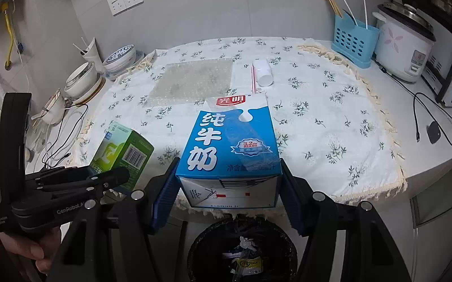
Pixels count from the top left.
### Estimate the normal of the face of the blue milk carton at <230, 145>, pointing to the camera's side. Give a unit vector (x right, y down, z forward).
x=-0.12, y=-0.76, z=-0.64

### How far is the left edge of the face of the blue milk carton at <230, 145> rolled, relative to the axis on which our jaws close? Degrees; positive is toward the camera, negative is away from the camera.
-6

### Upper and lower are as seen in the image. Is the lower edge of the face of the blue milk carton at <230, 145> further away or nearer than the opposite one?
Nearer.

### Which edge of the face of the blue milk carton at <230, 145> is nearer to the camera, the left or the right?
Right.

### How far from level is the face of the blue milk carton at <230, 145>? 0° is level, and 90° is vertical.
16 degrees.

